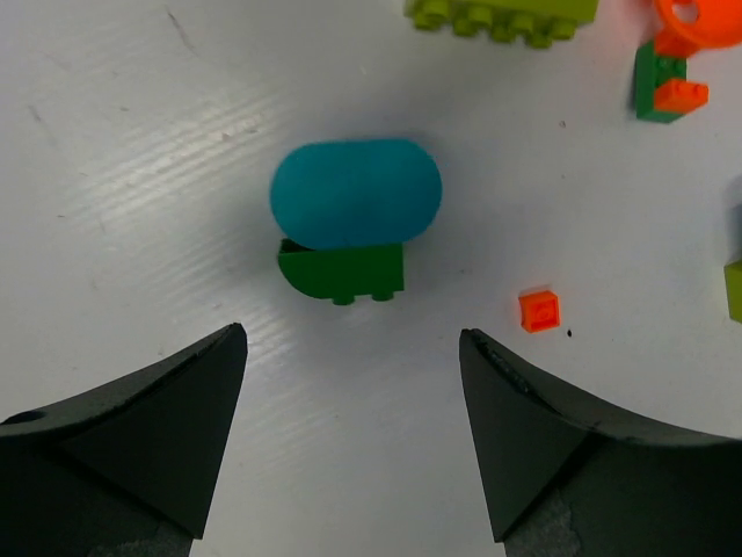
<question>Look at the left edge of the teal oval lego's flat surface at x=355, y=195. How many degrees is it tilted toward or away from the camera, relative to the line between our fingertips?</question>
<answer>Toward the camera by 7°.</answer>
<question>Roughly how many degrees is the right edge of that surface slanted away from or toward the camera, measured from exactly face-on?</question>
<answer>Away from the camera by 5°.</answer>
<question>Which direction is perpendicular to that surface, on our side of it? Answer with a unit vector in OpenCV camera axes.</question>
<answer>x=0.12, y=0.28, z=-0.95</answer>
